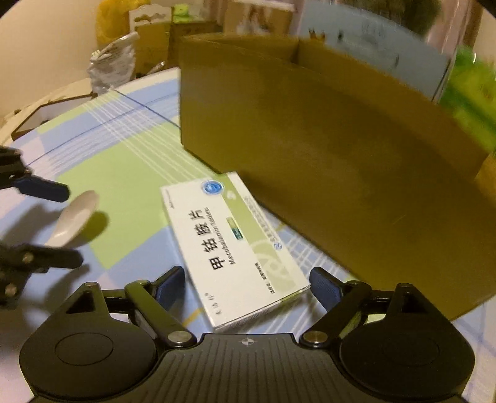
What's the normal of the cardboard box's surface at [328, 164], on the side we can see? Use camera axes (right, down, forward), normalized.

[-0.65, 0.49, -0.58]

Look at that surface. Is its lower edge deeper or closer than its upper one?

Deeper

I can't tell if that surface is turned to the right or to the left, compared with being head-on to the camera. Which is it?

To the left

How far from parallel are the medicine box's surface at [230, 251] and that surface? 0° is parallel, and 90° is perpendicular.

89°

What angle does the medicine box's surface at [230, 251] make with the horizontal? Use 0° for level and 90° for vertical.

2°

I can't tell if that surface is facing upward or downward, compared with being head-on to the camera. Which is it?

Upward

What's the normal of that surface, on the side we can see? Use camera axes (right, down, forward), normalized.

[0.14, -0.65, -0.75]

